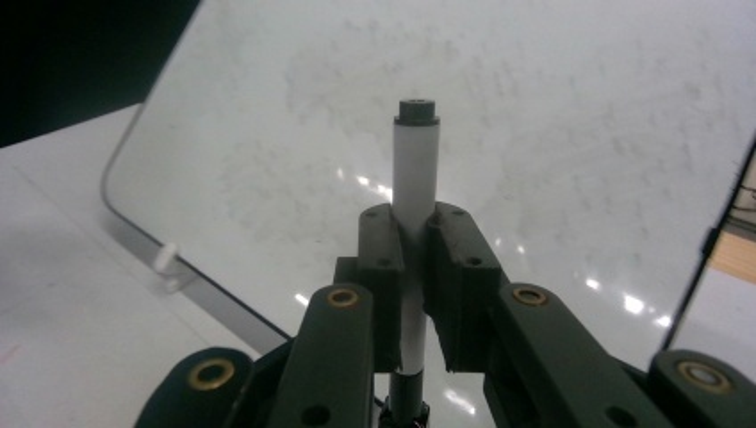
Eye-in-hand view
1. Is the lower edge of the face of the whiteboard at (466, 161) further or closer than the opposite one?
closer
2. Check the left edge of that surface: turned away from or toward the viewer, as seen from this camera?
away
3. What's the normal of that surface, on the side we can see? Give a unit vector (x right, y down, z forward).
[-0.34, -0.24, -0.91]
